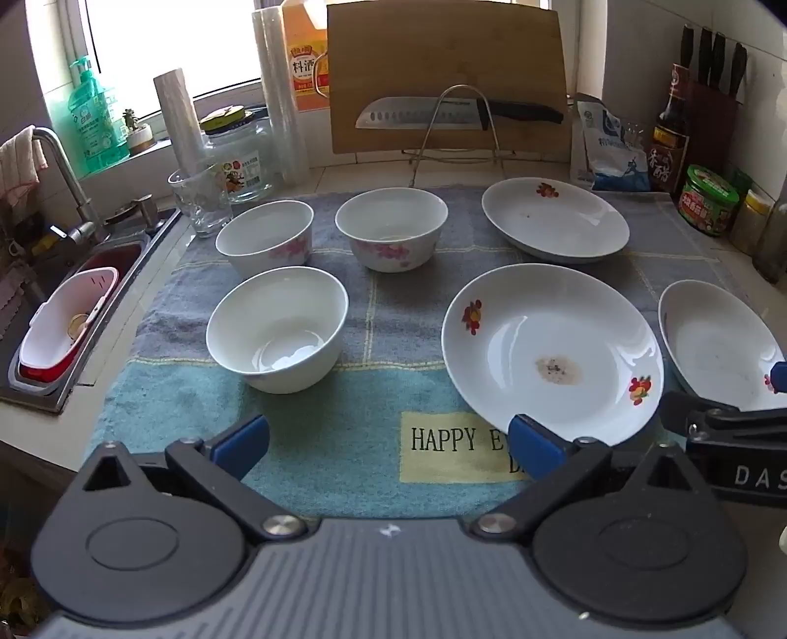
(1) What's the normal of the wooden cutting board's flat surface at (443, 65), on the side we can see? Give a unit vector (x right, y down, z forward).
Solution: (-0.03, 0.39, -0.92)
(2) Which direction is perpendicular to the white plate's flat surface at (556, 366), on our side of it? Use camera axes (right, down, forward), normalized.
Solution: (-0.09, -0.69, -0.72)
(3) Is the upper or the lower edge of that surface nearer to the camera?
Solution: lower
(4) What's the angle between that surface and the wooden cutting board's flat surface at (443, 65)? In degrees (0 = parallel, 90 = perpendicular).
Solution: 67°
